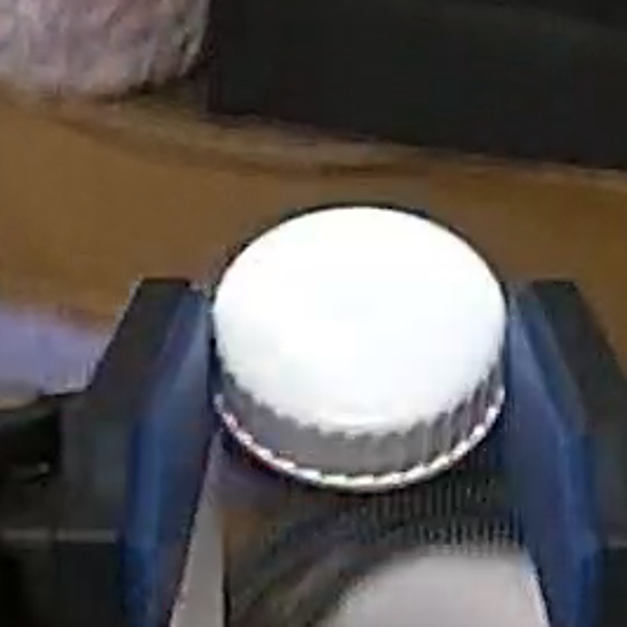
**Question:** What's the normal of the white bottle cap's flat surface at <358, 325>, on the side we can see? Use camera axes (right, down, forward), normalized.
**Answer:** [0.00, -0.58, -0.82]

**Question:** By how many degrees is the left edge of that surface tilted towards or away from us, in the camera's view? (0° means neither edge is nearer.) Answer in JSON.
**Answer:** {"direction": "towards", "degrees": 1}

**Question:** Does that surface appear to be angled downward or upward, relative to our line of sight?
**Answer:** up

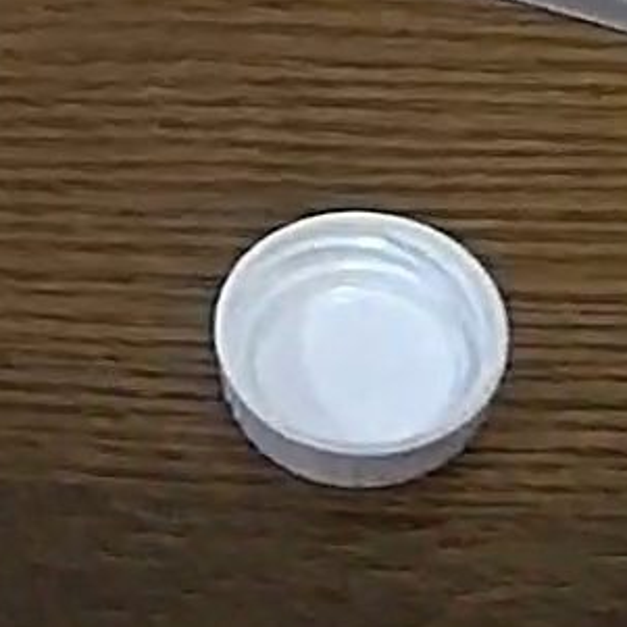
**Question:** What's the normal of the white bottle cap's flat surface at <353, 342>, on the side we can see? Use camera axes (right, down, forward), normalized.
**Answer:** [0.00, -0.45, -0.90]

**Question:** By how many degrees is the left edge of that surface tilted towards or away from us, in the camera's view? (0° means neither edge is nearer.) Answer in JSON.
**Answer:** {"direction": "towards", "degrees": 1}

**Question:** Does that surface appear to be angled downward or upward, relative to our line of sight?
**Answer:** up

